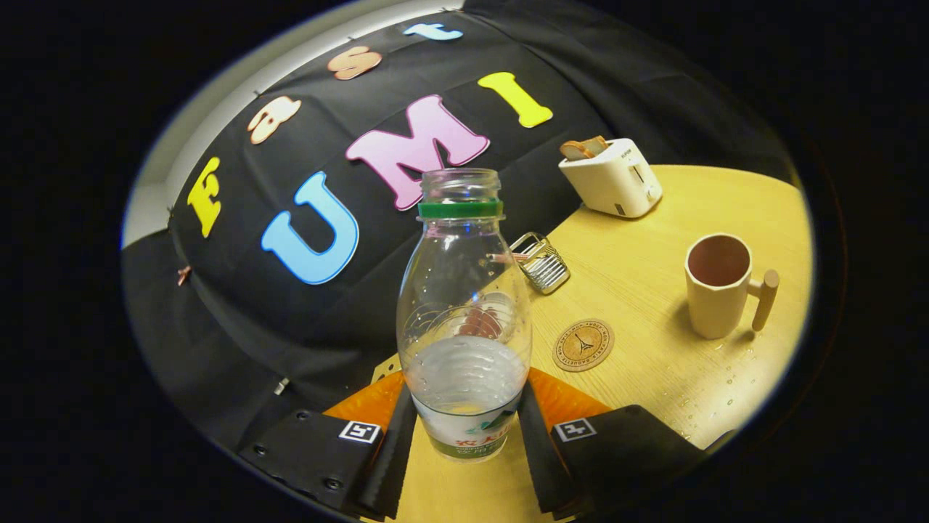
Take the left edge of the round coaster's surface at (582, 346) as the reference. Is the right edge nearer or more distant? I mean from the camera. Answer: nearer
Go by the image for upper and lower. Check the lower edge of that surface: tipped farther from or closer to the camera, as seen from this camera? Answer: closer to the camera
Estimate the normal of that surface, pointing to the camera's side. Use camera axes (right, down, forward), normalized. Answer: [-0.64, -0.74, -0.20]
